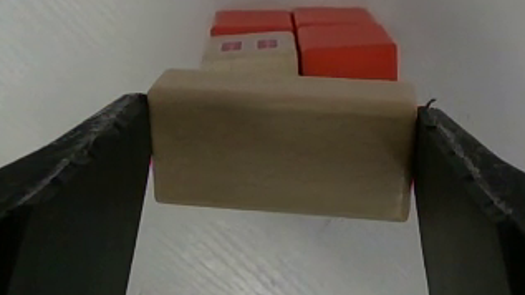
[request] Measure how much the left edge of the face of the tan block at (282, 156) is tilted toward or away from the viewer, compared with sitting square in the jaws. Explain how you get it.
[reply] Normal (right, down, forward): (-0.12, 0.41, -0.90)
Line between the fingertips: (1.00, 0.01, -0.07)
Result: 3 degrees away.
